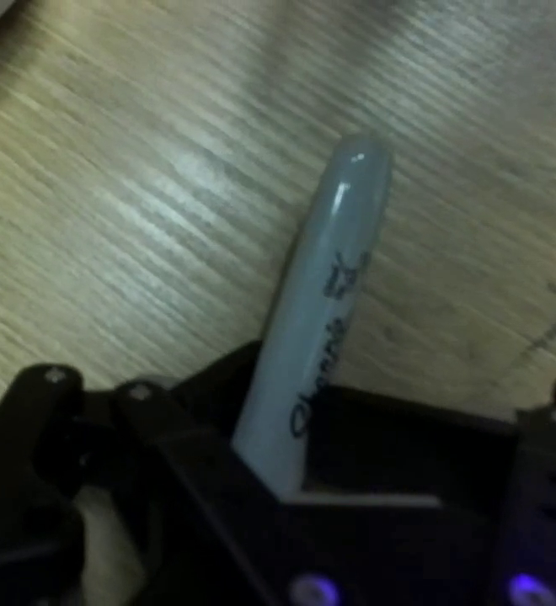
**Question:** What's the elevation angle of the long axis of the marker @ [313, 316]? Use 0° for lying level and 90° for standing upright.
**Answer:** 1°.

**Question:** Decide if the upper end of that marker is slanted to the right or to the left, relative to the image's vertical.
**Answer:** To the right.

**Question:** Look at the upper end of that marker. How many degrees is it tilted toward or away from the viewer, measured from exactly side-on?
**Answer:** Away from the viewer by 12°.

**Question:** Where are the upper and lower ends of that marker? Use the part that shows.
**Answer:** [375, 137] and [254, 488]

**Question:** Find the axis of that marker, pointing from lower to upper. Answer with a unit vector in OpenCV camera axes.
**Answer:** (0.32, -0.93, 0.19)

